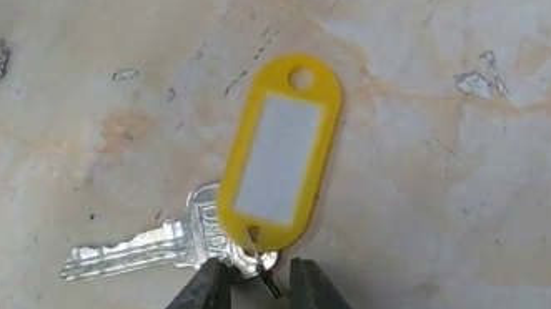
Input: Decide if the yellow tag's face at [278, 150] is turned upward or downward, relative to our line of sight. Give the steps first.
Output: Normal (right, down, forward): [-0.10, -0.20, -0.97]
Result: up
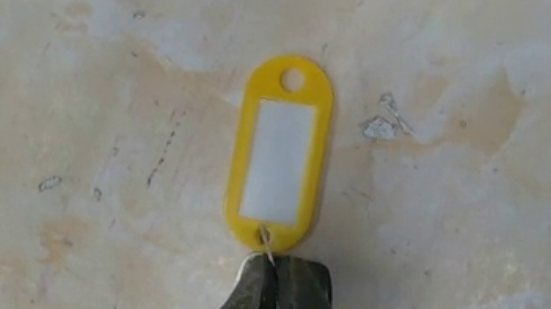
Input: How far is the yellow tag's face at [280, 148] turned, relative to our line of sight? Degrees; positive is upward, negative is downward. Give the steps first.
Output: Normal (right, down, forward): [-0.13, -0.05, -0.99]
Result: 3
